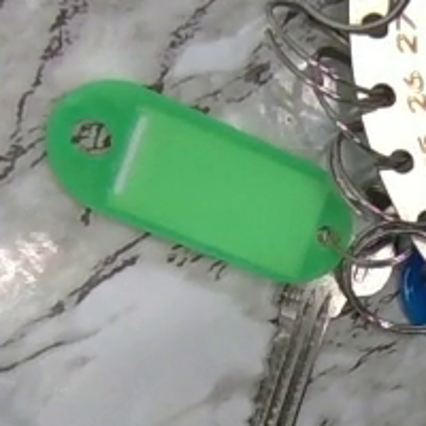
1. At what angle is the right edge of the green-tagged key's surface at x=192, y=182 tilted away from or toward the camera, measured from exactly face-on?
6° toward
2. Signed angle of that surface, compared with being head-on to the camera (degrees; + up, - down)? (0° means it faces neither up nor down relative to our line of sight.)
6
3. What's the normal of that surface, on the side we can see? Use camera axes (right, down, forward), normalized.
(-0.08, -0.07, -0.99)
